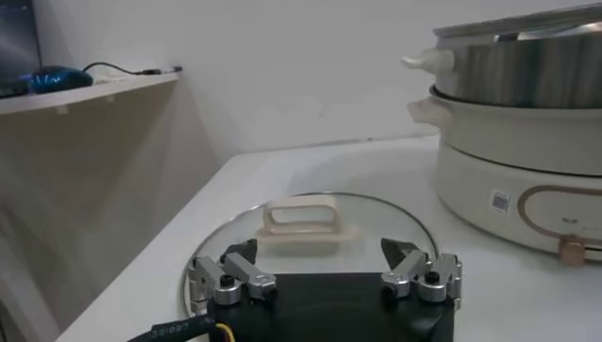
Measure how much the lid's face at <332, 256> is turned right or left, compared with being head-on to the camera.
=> Left by 8 degrees.
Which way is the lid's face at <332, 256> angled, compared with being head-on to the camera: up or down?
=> Up.
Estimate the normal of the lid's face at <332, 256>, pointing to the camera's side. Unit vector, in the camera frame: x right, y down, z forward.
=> x=-0.14, y=-0.91, z=-0.39
